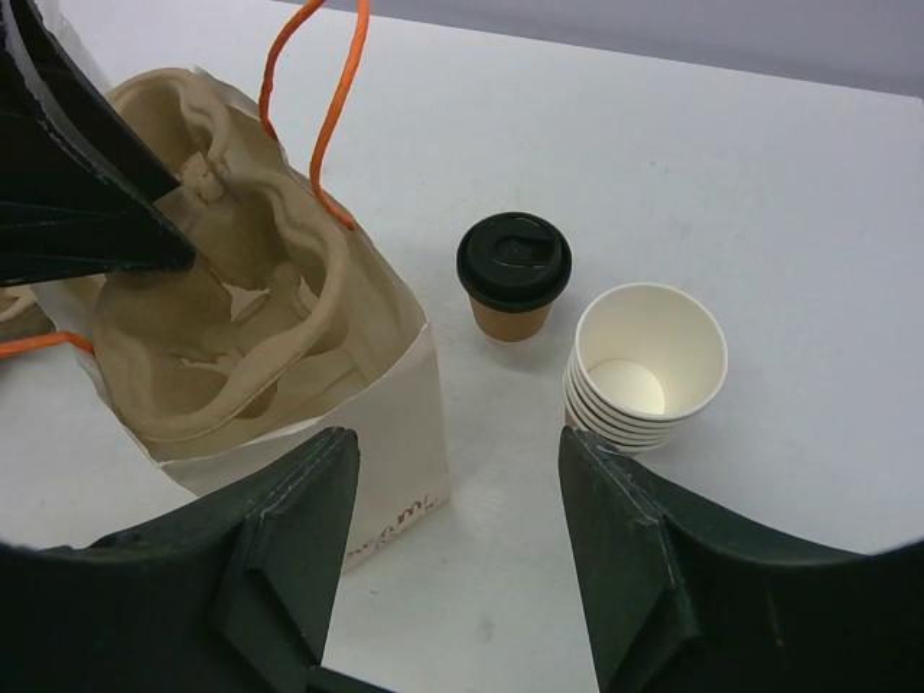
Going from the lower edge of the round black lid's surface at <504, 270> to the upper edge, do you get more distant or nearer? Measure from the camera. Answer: more distant
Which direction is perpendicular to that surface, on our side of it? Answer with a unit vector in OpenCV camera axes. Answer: [-0.05, -0.48, -0.88]
